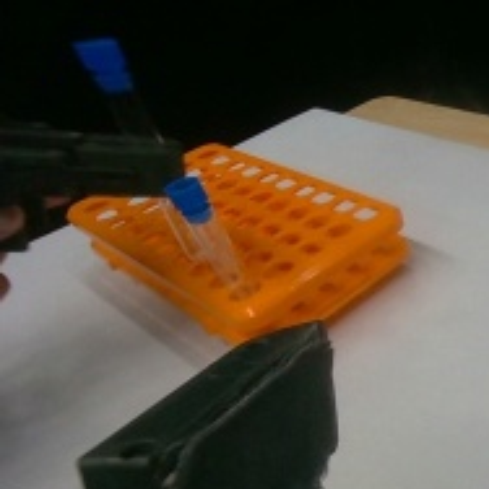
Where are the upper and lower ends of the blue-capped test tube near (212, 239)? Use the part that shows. (180, 178) and (241, 296)
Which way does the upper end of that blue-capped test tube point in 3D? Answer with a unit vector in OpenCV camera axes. [-0.29, -0.74, -0.60]
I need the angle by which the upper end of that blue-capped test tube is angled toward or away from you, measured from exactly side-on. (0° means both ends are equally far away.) 36 degrees toward
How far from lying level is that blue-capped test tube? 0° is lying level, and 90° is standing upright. 80 degrees
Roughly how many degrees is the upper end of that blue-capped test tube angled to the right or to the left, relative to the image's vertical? 27 degrees left
